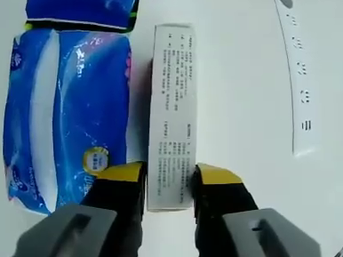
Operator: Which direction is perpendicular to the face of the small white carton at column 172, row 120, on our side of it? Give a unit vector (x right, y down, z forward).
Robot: x=0.09, y=0.00, z=-1.00
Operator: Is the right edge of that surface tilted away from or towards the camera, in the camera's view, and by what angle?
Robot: 6 deg away from the camera
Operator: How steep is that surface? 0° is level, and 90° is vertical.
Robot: 10 deg
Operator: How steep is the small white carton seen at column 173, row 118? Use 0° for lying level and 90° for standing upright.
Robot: 1 deg
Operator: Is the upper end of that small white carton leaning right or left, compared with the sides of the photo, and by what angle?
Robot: 2 deg right
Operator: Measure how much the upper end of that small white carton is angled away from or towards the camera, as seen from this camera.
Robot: 4 deg away from the camera
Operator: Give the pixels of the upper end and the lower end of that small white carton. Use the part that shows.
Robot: column 175, row 24 and column 170, row 211
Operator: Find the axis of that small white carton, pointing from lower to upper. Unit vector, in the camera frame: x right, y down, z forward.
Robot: x=0.03, y=-1.00, z=0.00
